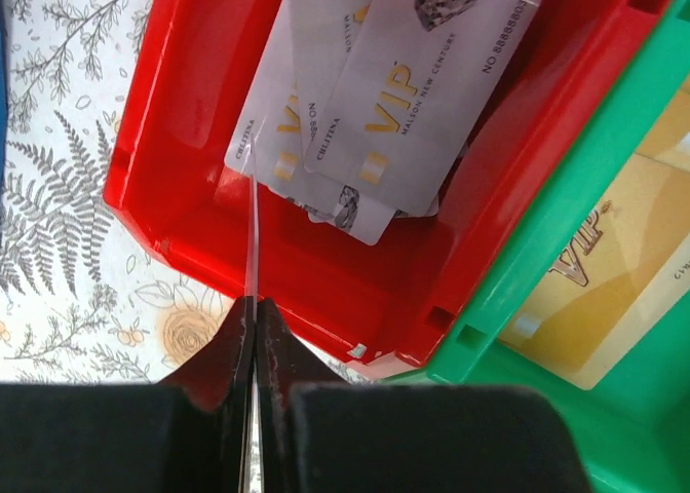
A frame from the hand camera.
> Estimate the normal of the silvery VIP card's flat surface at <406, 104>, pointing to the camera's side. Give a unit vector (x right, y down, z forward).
(-0.13, 0.20, -0.97)
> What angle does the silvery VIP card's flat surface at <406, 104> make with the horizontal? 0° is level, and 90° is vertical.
3°.
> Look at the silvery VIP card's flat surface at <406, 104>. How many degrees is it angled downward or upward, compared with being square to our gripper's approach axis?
37° up.
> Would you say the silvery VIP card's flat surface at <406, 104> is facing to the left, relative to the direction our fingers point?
Yes.
